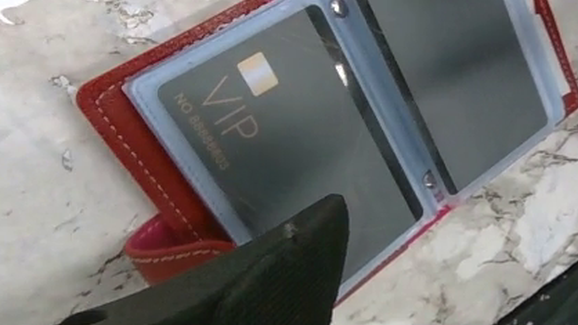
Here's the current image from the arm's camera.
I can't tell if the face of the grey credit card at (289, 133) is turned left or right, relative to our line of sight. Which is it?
right
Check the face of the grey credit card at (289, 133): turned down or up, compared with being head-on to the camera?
down
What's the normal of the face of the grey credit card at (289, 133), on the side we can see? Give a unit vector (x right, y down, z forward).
[0.34, 0.18, -0.92]
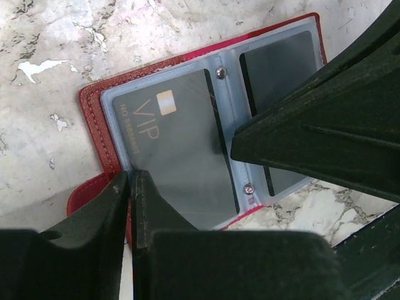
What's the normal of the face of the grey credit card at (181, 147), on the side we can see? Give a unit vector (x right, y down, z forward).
[0.52, 0.13, -0.84]
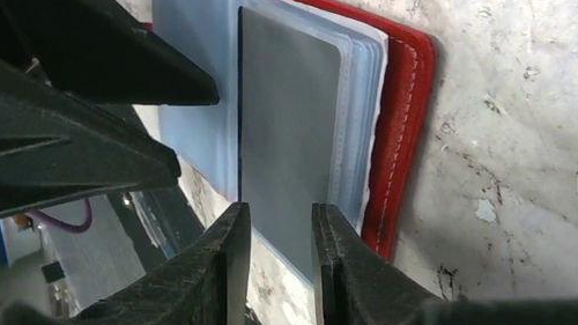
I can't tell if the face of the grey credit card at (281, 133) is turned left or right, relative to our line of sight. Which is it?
left
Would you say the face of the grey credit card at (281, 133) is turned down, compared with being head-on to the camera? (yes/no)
yes
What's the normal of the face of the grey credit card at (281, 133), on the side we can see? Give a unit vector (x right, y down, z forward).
[-0.80, 0.26, -0.54]
